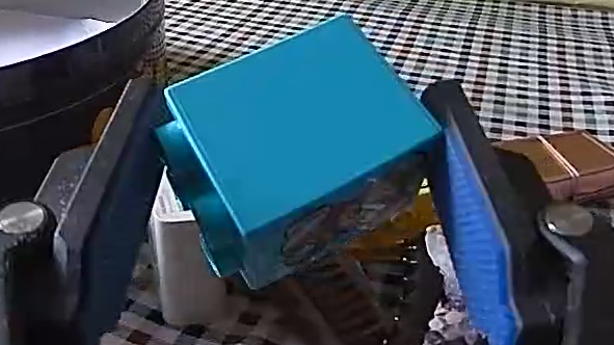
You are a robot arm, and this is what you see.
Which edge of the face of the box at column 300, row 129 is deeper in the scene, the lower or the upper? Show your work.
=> Normal (right, down, forward): (0.03, -0.44, -0.90)
Result: Upper.
